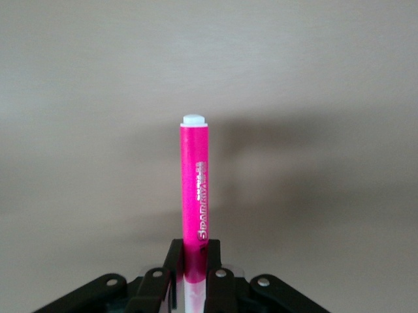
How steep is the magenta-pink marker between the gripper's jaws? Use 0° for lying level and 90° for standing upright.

3 deg.

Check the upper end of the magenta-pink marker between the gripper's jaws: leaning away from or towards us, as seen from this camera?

Towards.

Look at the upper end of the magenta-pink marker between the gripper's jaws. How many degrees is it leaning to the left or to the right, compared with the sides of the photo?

0 deg.

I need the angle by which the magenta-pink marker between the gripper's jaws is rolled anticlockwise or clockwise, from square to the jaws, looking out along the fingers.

Clockwise by 2 deg.

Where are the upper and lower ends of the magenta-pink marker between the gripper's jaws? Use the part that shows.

194,115 and 194,312

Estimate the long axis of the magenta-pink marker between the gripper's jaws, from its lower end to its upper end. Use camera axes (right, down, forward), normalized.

(0.01, -0.98, -0.20)

